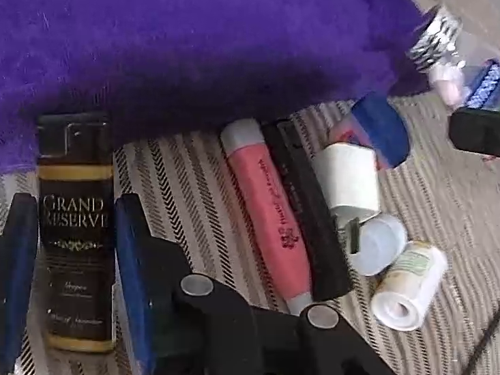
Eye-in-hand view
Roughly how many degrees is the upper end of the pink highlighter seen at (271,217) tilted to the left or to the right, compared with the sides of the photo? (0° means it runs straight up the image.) left by 19°
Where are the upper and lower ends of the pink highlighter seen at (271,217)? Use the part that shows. (234,122) and (302,313)
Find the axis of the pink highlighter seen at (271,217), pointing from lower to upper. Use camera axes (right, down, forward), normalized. (-0.36, -0.92, 0.16)
